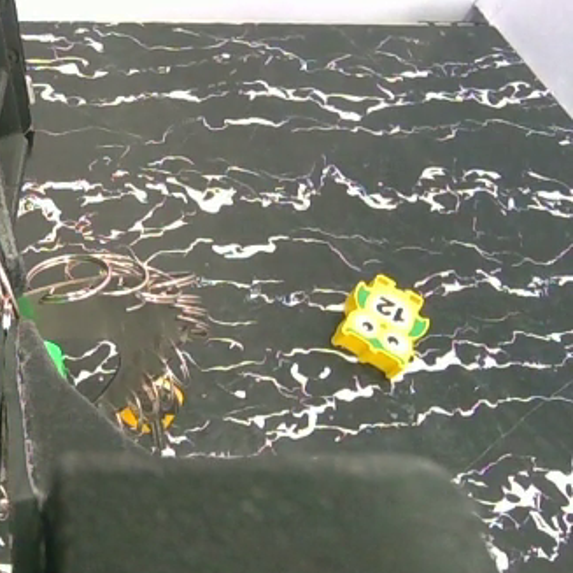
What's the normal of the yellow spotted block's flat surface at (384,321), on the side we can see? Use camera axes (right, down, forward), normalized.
x=0.38, y=-0.50, z=-0.77
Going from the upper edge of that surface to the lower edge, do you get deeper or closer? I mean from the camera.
closer
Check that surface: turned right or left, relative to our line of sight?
right
